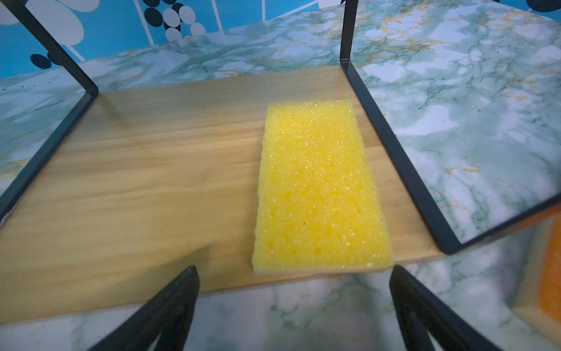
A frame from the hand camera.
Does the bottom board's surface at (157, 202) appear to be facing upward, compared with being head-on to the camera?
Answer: Yes.
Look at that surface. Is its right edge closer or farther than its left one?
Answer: Closer.
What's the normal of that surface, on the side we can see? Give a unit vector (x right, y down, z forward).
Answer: (-0.10, -0.56, -0.82)
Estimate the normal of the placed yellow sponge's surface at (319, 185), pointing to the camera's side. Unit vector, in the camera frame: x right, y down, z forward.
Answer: (-0.09, -0.56, -0.82)
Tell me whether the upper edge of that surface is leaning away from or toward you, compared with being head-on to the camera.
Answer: Away.
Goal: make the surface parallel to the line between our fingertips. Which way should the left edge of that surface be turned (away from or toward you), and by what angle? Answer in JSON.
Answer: {"turn": "toward", "degrees": 3}
